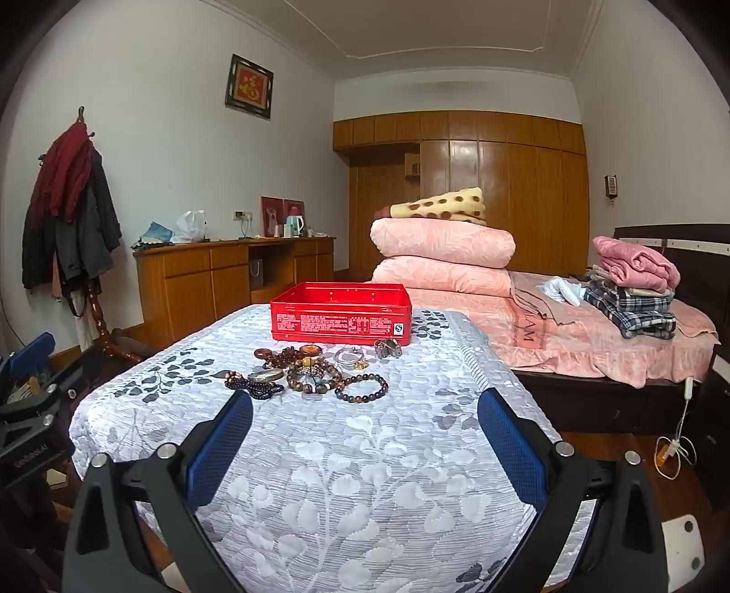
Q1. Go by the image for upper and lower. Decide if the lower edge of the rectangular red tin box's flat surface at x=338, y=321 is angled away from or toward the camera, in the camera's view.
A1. Away from the camera

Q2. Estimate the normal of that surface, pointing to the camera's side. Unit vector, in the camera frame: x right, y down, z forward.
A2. (-0.06, 0.19, -0.98)

